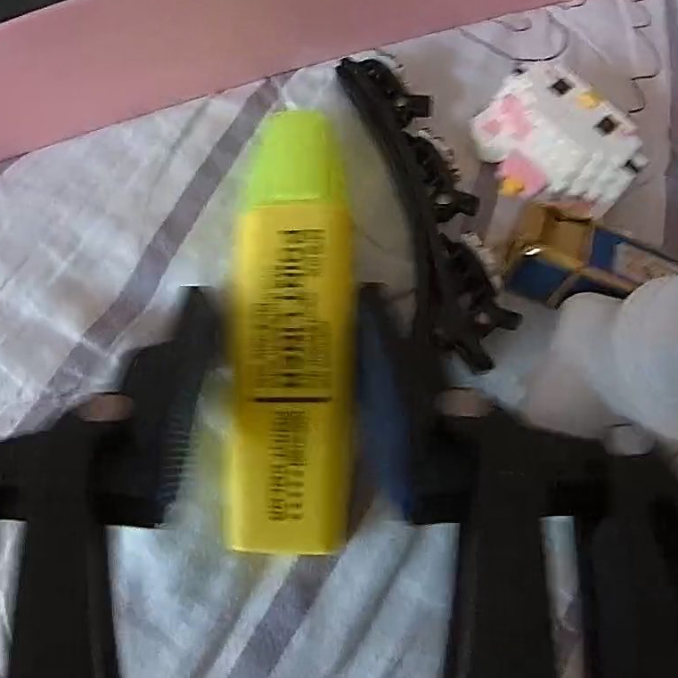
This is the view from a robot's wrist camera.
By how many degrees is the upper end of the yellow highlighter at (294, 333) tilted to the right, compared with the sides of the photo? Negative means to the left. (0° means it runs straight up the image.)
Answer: 1
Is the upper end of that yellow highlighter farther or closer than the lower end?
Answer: farther
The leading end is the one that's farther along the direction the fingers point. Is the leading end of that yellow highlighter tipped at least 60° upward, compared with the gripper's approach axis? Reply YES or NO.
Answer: NO
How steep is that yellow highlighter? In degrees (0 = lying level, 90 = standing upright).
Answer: 4°
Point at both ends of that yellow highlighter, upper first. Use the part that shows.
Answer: (297, 111) and (288, 553)
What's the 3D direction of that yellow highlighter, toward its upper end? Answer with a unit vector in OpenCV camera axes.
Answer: x=-0.01, y=-0.98, z=0.21
